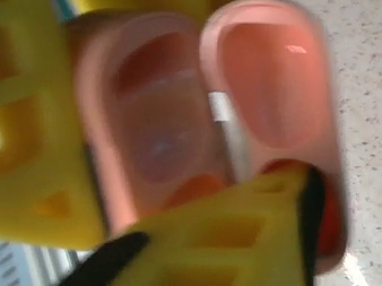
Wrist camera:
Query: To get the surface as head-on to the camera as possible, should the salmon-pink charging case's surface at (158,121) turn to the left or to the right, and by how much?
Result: Turn it 29 degrees left.
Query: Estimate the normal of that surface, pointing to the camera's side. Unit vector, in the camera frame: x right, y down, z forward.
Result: x=0.54, y=0.07, z=-0.84
